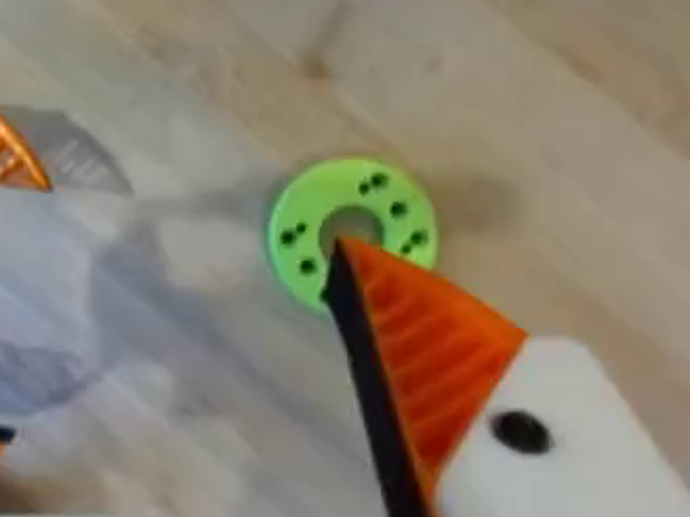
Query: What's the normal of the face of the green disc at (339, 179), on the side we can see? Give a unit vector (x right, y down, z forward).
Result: (0.14, 0.10, -0.99)
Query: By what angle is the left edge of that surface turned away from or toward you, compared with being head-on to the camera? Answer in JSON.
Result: {"direction": "toward", "degrees": 8}
